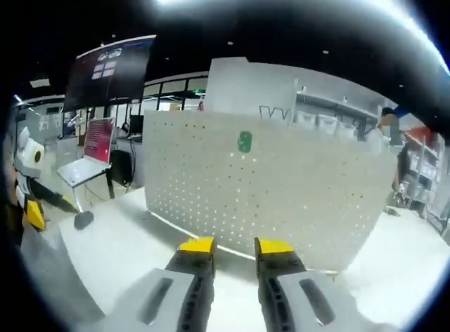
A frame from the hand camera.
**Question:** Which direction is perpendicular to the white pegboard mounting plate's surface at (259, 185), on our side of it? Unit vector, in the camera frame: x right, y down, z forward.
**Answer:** x=-0.40, y=0.20, z=-0.89

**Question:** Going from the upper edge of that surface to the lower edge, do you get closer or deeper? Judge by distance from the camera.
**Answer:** Deeper

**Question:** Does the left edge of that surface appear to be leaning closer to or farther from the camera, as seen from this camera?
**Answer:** Farther from the camera

